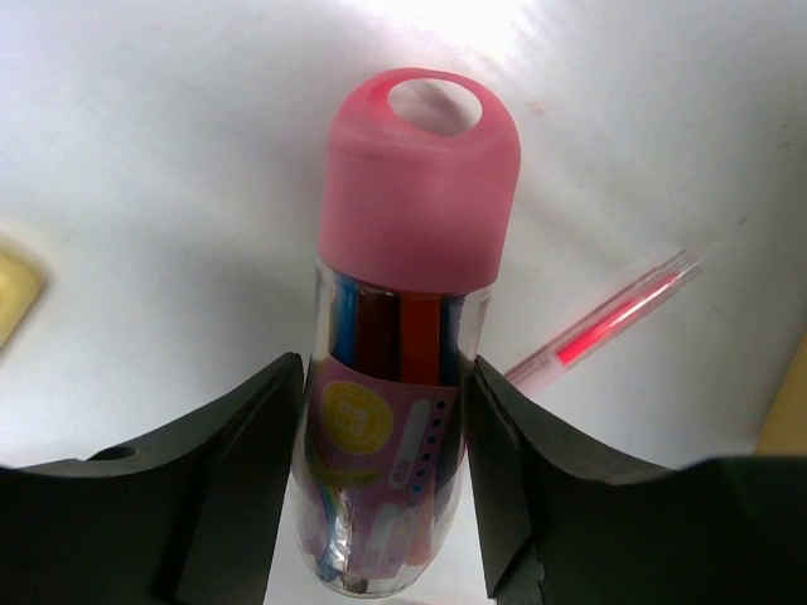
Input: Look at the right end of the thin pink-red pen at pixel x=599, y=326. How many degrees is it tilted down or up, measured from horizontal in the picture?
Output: 36 degrees up.
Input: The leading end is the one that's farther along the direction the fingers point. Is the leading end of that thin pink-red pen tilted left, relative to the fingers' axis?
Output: Nope.
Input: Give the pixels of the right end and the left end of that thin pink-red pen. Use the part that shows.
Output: x=695, y=257 and x=513, y=389
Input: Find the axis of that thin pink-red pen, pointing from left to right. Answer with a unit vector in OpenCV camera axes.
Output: [0.74, -0.62, -0.25]
